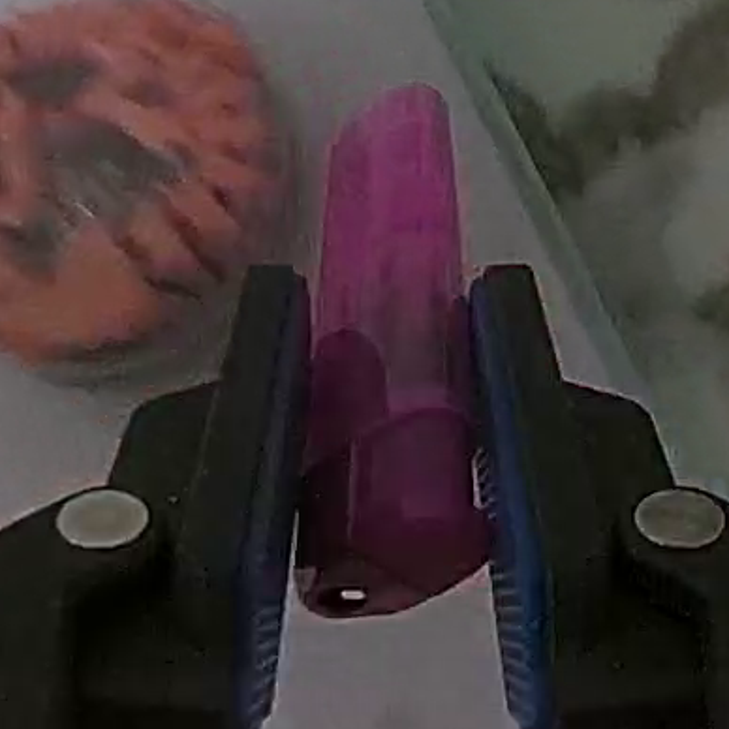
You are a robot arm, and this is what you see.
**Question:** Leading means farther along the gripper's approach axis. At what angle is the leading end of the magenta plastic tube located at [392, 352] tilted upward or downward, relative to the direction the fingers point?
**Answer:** Up by 16°

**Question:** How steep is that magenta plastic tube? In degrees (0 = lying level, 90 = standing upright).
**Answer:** 34°

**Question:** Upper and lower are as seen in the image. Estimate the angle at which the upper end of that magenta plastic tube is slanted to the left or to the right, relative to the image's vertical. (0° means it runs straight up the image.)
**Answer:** Right by 1°

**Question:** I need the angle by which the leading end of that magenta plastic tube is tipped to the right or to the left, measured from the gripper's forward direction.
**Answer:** Right by 1°

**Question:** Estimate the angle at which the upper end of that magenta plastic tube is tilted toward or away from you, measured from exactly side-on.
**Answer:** Away by 45°

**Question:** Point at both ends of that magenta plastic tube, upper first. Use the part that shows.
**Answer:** [394, 84] and [389, 618]

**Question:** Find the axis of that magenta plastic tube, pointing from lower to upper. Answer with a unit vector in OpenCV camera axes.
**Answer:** [0.02, -0.75, 0.66]

